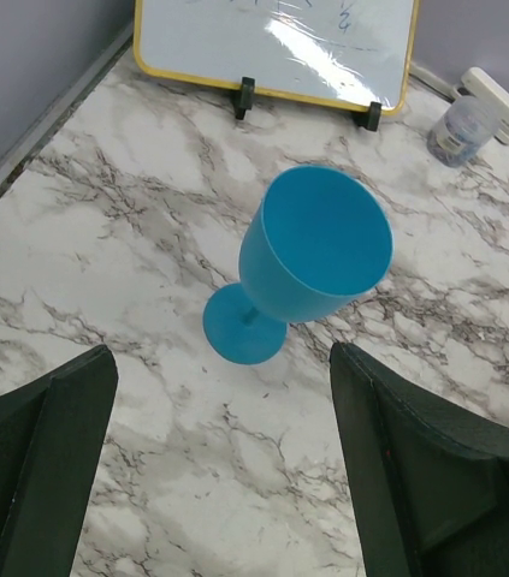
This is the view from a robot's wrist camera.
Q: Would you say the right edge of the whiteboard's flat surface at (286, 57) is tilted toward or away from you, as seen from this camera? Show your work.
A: Normal (right, down, forward): [0.28, 0.16, -0.95]
Result: Away from me.
